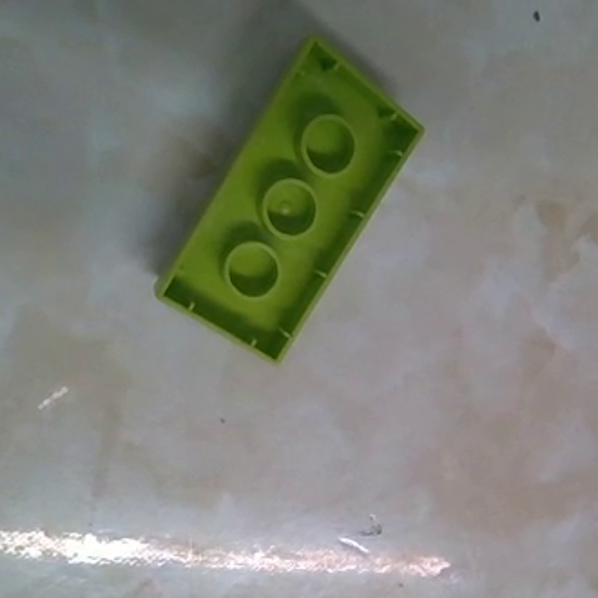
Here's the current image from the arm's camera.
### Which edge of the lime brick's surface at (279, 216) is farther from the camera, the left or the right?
the right edge

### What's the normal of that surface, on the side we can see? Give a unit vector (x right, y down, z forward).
[0.20, 0.13, -0.97]

